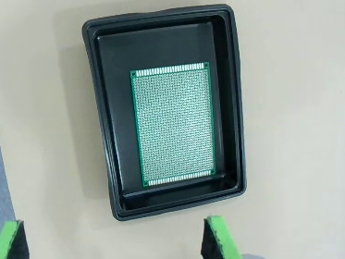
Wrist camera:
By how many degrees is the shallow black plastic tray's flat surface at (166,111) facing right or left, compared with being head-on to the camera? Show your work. Normal (right, down, forward): (0.26, 0.24, -0.93)
Result: Right by 15 degrees
